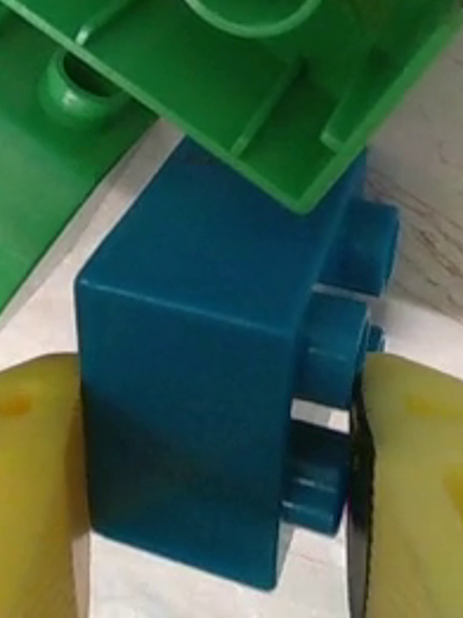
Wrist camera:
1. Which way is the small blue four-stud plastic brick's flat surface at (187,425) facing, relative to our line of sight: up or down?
Down
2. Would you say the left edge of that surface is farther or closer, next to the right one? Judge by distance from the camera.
Farther
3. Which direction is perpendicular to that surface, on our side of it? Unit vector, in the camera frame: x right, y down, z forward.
[-0.26, 0.61, -0.75]
